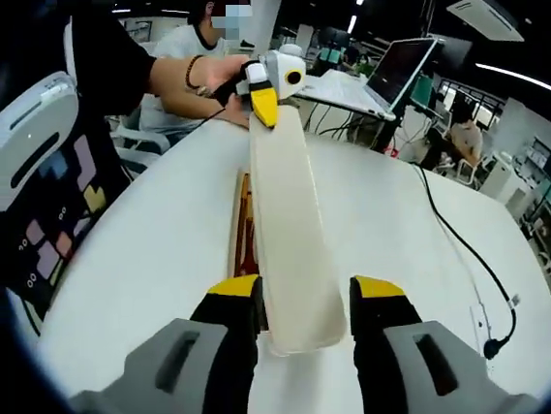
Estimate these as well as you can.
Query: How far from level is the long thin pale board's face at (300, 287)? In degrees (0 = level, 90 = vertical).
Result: 22°
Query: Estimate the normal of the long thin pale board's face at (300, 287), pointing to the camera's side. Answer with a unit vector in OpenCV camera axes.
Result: x=-0.01, y=-0.42, z=-0.91
